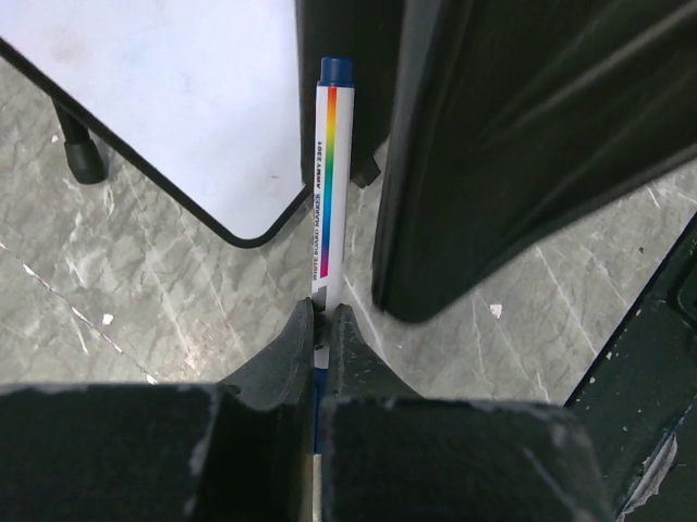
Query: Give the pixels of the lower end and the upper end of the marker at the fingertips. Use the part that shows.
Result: (326, 321) and (336, 57)
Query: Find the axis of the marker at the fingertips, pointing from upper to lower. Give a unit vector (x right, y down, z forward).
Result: x=-0.05, y=0.93, z=0.35
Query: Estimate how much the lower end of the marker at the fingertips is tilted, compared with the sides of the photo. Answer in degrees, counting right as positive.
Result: -2
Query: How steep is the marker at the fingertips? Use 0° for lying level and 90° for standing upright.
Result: 30 degrees
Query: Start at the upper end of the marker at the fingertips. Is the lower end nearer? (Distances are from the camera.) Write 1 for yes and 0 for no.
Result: 0
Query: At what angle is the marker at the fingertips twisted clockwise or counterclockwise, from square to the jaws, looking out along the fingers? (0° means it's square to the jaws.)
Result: clockwise by 3 degrees
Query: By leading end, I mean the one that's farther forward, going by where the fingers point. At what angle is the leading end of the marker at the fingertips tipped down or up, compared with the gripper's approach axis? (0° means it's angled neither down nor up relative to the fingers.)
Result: up by 60 degrees
